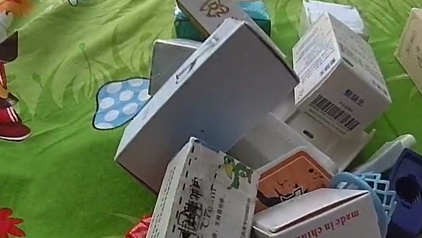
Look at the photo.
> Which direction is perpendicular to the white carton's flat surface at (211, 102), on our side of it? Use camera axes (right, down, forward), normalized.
x=0.10, y=0.28, z=-0.95
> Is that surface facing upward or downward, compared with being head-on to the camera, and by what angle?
14 degrees down
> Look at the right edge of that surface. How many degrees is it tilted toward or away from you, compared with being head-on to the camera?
6 degrees away
